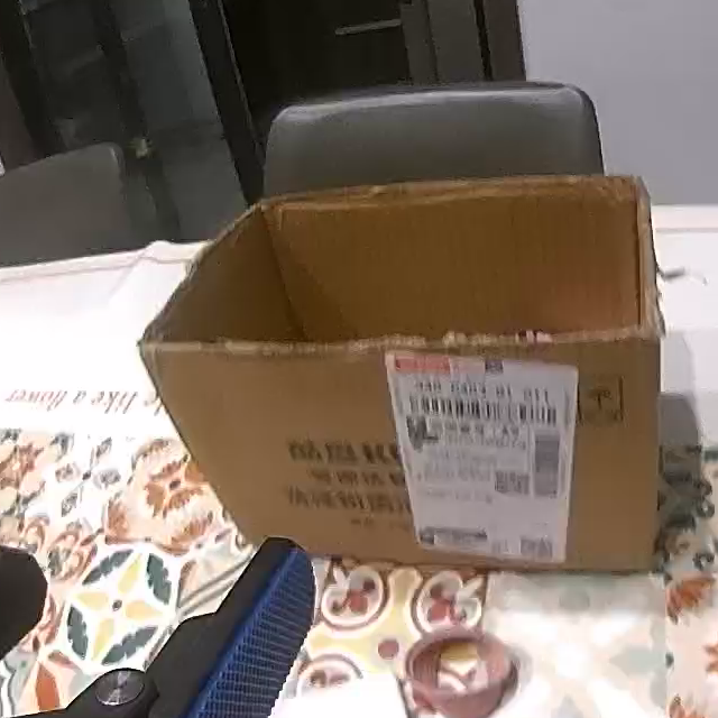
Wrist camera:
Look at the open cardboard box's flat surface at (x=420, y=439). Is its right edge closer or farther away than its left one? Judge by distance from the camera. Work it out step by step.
Normal (right, down, forward): x=-0.30, y=0.63, z=-0.72
Result: closer
